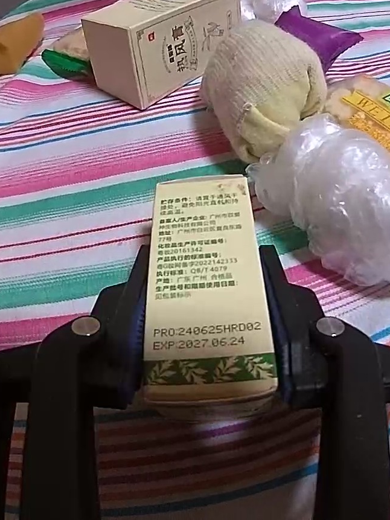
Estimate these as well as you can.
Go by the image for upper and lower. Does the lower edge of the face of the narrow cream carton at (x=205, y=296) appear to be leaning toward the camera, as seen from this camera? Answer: yes
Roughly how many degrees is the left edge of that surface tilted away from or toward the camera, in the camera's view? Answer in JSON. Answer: {"direction": "away", "degrees": 7}
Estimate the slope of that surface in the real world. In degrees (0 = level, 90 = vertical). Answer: 2°
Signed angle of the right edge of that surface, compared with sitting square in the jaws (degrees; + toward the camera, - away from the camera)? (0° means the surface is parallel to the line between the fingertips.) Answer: 7
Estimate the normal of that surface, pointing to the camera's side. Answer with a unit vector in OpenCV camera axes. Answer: x=-0.13, y=-0.57, z=-0.81
